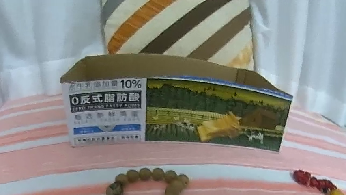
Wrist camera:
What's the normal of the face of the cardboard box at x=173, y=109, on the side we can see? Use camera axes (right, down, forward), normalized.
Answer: [0.19, 0.25, -0.95]
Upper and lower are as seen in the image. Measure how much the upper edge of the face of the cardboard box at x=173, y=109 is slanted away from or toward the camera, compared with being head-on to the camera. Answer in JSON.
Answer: {"direction": "toward", "degrees": 18}
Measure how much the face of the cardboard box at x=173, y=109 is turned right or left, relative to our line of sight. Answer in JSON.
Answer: {"direction": "right", "degrees": 11}
